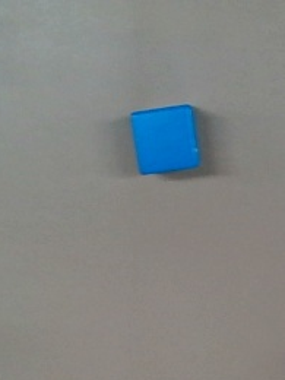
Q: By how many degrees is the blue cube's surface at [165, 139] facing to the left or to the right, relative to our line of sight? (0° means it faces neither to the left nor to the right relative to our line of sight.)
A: 8° left
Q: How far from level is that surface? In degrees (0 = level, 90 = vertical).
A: 3°
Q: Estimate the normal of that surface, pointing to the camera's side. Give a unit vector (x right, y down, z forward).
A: [-0.17, 0.15, -0.97]
